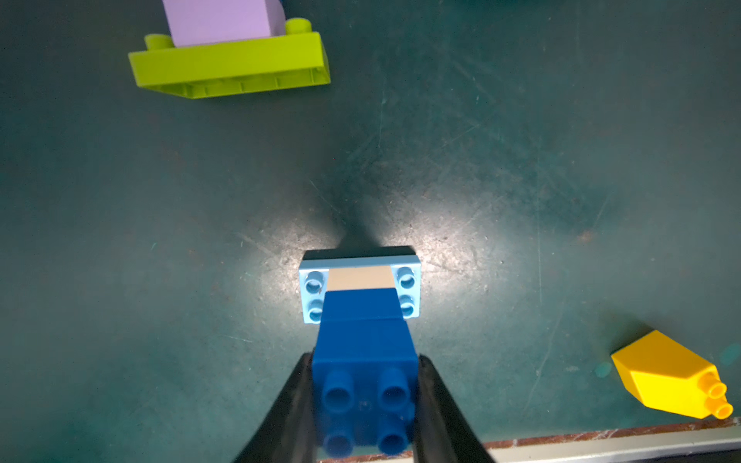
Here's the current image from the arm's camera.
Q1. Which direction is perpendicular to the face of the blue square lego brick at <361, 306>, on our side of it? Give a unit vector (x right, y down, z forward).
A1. x=0.00, y=-0.94, z=-0.34

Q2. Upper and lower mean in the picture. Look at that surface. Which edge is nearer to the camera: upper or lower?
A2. Lower

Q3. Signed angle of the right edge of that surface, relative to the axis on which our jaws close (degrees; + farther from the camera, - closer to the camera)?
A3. 0

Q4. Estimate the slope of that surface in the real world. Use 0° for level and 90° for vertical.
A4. 89 degrees

